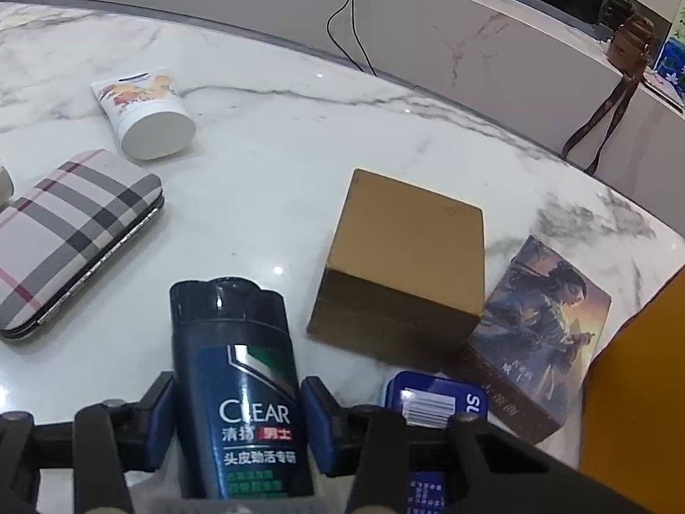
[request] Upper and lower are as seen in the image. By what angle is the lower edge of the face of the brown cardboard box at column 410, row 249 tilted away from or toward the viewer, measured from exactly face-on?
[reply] 44° toward
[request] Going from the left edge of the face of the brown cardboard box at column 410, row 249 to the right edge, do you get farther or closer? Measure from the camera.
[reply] farther
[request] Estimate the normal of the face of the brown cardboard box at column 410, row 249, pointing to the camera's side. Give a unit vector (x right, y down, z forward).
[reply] [0.19, -0.65, -0.74]
